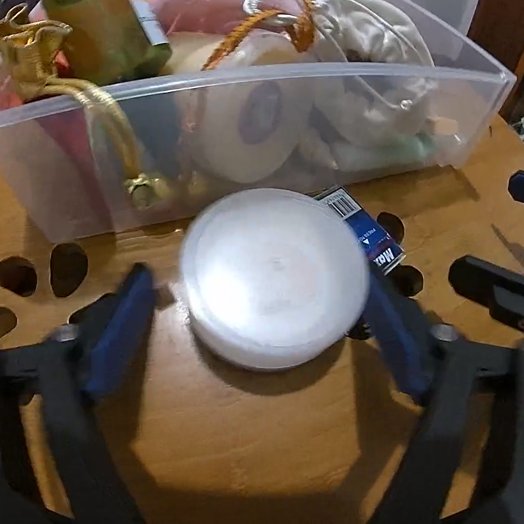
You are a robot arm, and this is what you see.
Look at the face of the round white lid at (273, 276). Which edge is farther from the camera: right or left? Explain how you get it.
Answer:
Normal (right, down, forward): [0.10, -0.40, -0.91]
Result: the right edge
